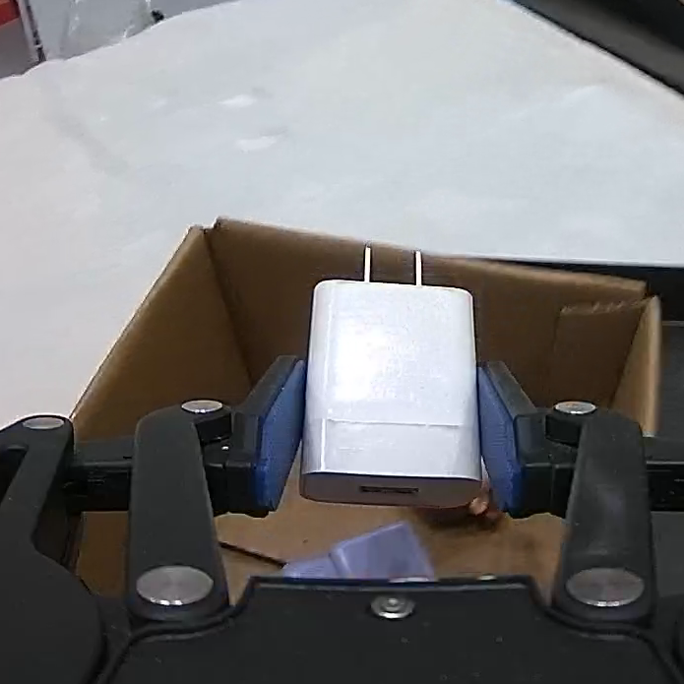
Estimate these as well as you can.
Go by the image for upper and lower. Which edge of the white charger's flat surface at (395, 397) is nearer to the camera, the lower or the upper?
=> The lower edge
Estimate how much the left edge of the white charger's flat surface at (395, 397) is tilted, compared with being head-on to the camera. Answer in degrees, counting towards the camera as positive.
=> 0
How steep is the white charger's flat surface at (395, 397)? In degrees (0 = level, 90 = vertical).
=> 15°
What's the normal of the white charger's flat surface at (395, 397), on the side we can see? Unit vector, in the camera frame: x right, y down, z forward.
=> [-0.06, -0.44, -0.89]
